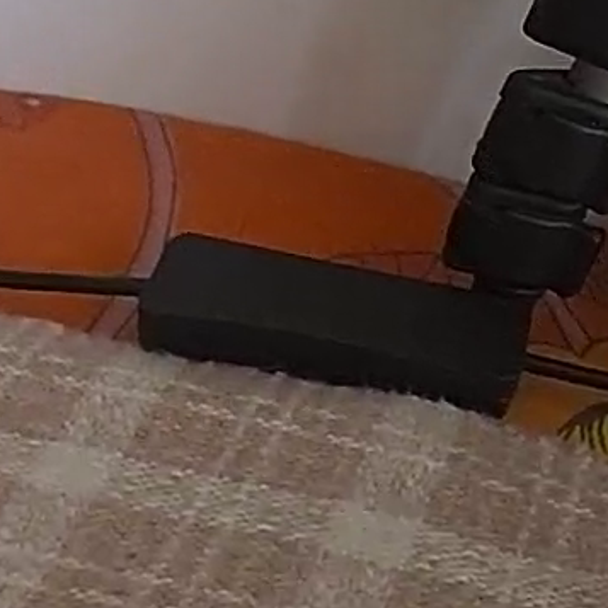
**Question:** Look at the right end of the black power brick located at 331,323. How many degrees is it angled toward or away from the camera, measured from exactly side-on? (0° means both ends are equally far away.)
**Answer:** Toward the camera by 4 degrees

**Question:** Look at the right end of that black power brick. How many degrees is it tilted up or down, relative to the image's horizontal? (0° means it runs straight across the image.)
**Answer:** Down by 12 degrees

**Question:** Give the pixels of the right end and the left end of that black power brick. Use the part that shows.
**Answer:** 524,370 and 138,286

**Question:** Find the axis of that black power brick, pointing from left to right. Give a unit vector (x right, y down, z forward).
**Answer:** x=0.96, y=0.25, z=-0.09

